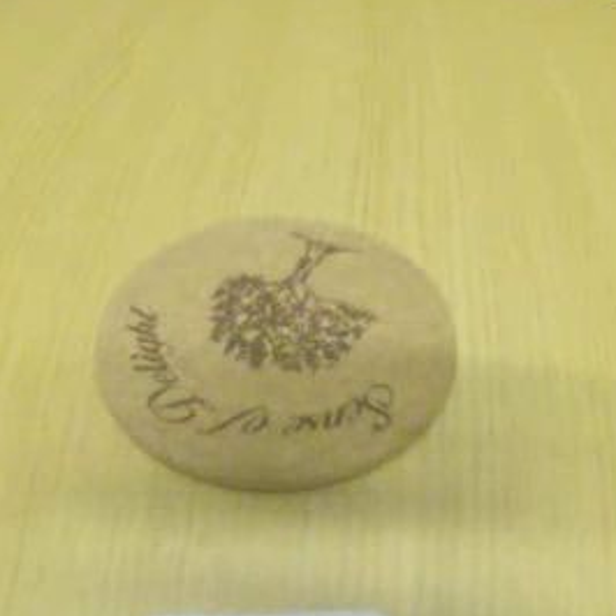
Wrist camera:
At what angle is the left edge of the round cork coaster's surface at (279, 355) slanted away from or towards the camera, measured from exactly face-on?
1 deg towards the camera
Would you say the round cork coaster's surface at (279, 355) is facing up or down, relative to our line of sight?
up
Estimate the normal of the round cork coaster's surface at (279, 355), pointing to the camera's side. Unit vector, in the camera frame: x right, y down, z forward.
[0.05, -0.64, -0.77]
